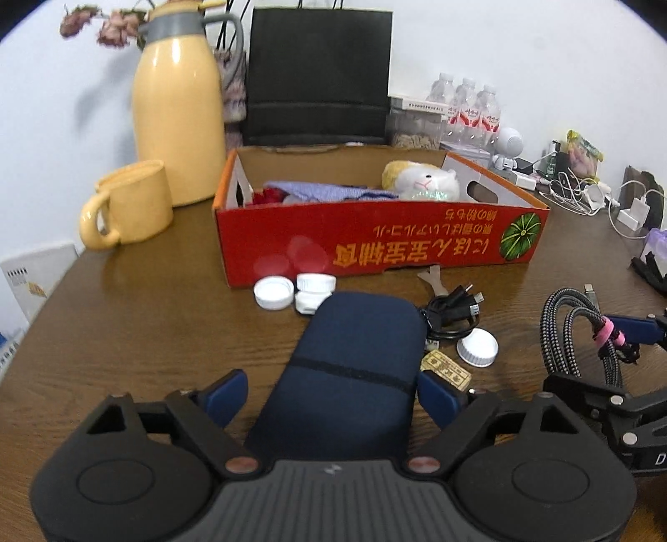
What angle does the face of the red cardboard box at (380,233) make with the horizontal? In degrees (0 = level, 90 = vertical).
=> 88 degrees
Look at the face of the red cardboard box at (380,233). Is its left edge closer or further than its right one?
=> closer
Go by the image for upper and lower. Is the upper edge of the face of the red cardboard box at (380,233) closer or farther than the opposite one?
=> closer
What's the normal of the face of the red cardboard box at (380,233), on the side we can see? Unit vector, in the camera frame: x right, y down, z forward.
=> (0.22, 0.59, -0.77)
